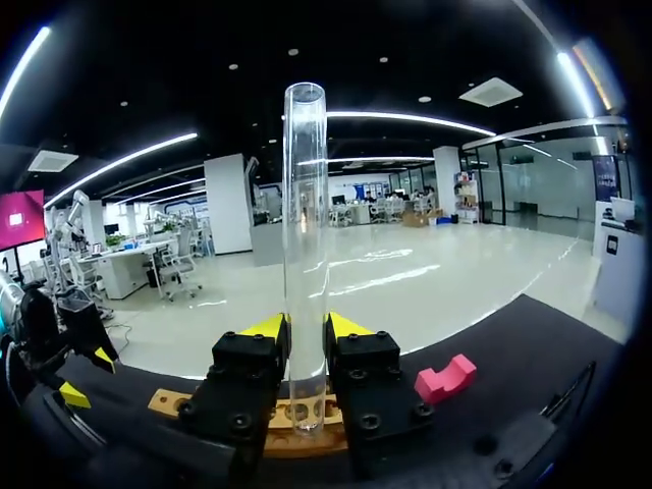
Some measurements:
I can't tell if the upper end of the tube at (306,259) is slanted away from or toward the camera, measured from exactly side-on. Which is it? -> toward
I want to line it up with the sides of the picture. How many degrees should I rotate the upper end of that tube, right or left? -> 0 deg
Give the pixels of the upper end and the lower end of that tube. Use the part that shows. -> (307,82) and (308,434)
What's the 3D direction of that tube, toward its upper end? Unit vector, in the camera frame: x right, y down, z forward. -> x=0.01, y=-1.00, z=-0.09
